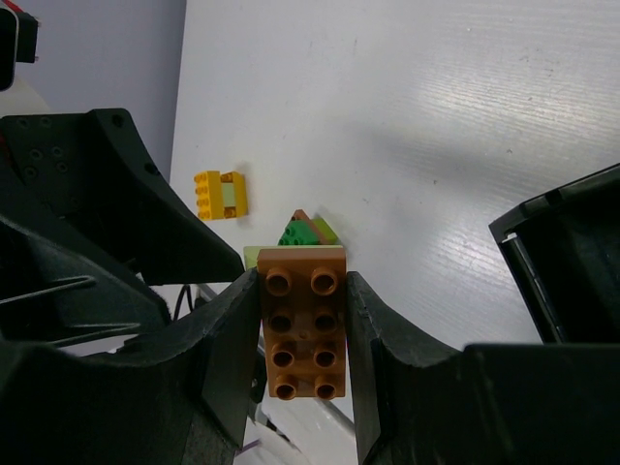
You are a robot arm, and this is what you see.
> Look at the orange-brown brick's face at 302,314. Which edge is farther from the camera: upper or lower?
Lower
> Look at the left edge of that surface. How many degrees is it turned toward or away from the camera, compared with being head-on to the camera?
2° away
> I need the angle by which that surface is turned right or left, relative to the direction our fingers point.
1° right
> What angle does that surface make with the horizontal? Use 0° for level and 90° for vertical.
46°
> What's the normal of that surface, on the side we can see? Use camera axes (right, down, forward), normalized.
x=-0.02, y=0.32, z=-0.95
